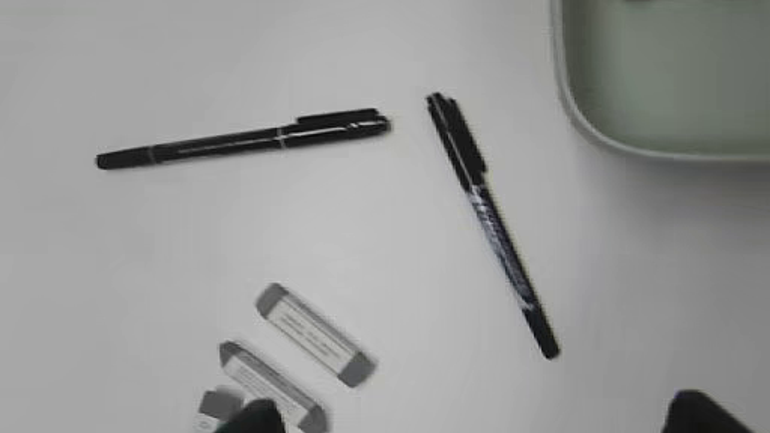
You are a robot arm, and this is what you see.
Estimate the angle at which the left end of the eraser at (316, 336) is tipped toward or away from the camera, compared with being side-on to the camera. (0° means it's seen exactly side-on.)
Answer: away by 7 degrees
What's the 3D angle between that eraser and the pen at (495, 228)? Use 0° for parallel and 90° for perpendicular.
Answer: 26 degrees
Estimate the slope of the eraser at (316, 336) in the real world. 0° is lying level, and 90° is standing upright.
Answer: 1 degree
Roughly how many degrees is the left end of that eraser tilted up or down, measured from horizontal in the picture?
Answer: up by 40 degrees
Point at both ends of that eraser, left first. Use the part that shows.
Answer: (264, 292) and (366, 378)
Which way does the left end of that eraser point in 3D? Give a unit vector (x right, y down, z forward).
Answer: [-0.75, -0.64, 0.16]
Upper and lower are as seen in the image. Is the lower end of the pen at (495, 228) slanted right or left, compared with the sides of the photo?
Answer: right
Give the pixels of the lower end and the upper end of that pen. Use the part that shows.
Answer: (553, 358) and (435, 93)
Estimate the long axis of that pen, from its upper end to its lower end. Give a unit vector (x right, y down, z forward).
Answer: [0.41, 0.91, -0.08]
